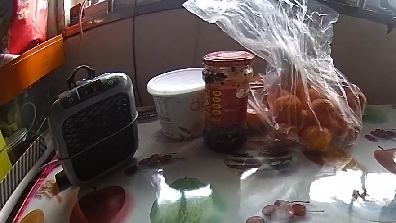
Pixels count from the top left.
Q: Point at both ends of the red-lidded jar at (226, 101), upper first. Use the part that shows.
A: (231, 50) and (224, 152)
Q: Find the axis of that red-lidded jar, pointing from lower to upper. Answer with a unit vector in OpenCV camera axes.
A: (-0.04, -0.92, -0.39)
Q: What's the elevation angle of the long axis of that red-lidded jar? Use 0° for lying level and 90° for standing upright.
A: 87°
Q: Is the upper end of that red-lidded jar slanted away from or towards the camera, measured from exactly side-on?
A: towards the camera
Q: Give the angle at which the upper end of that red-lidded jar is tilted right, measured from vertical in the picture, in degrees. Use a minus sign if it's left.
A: 4
